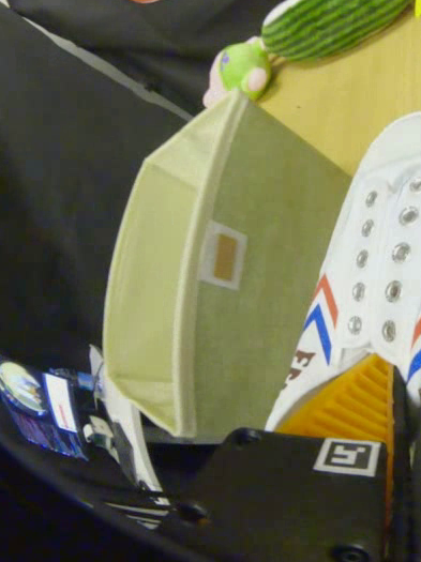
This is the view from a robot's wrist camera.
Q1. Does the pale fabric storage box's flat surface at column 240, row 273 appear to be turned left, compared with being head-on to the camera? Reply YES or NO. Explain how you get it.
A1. Normal (right, down, forward): [0.52, -0.06, -0.85]
Result: NO

